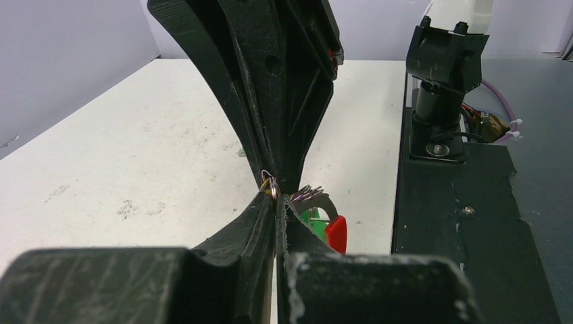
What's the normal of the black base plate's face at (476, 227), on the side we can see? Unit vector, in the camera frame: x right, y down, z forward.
[-0.12, -0.75, -0.65]
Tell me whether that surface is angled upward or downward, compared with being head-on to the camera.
Upward.
